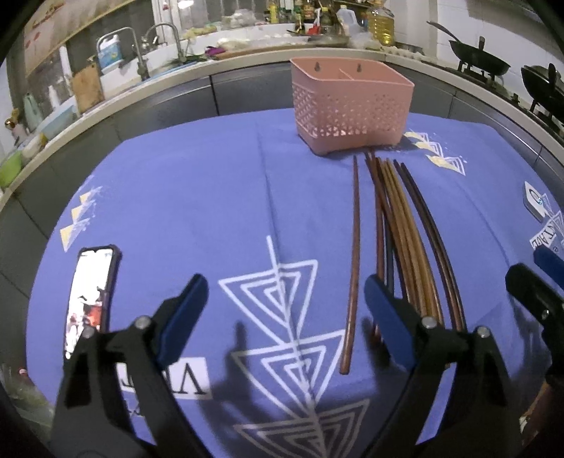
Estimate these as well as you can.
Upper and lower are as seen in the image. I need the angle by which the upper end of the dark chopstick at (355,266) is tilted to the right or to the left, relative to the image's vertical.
3 degrees right
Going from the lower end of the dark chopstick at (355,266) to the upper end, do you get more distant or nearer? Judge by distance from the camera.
More distant
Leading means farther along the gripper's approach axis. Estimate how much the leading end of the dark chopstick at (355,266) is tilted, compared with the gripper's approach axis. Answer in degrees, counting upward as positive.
38
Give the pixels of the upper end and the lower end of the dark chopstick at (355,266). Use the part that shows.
(354,155) and (343,374)
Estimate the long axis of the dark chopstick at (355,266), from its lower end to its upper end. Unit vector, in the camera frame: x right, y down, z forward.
(0.21, -0.80, 0.56)
